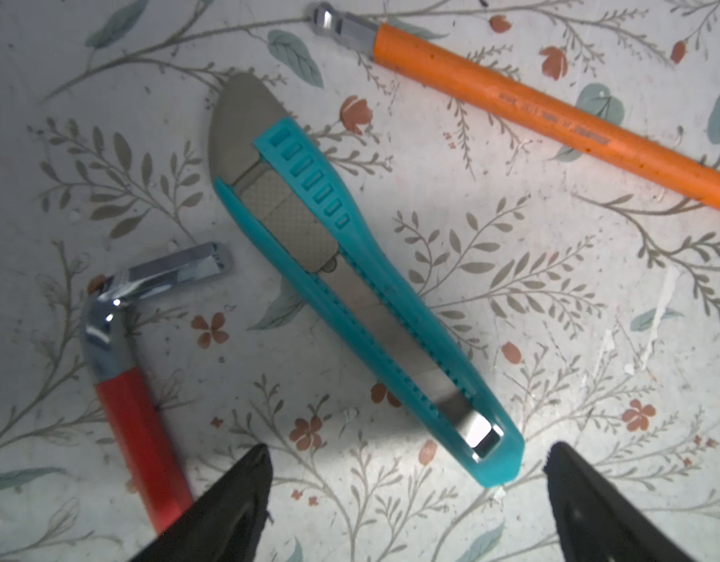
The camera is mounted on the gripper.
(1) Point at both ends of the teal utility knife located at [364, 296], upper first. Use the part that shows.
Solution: [206, 94] and [509, 482]
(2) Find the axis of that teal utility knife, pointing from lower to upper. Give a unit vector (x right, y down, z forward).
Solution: [-0.63, -0.77, -0.07]
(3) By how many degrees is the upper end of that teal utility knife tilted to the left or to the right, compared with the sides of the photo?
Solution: Left by 38 degrees.
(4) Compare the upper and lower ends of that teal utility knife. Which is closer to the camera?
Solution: Upper.
